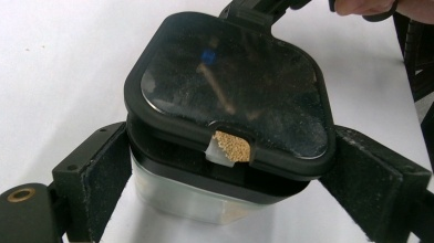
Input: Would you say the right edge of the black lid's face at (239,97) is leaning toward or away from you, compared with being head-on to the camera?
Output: away
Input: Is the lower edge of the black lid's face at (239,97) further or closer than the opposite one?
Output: closer
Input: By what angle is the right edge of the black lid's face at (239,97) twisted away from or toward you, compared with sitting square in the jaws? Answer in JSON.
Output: {"direction": "away", "degrees": 11}
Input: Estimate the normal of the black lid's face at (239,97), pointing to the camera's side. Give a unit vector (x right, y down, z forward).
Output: [0.25, -0.56, -0.79]
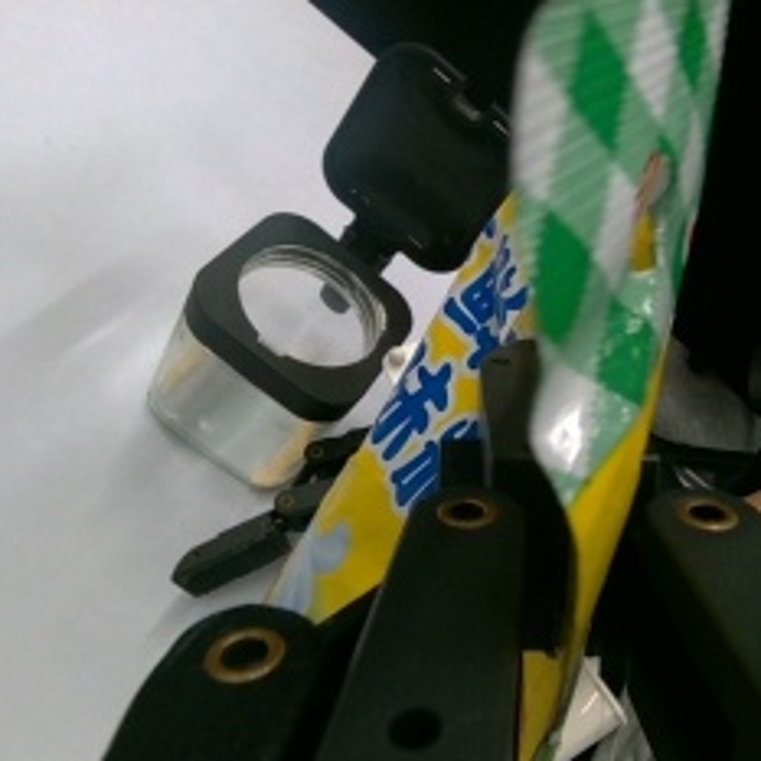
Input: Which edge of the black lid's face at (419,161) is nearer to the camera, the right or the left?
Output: right
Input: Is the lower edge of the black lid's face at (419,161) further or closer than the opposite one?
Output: further
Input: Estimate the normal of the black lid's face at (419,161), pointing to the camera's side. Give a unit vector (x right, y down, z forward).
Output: [-0.38, 0.53, -0.76]
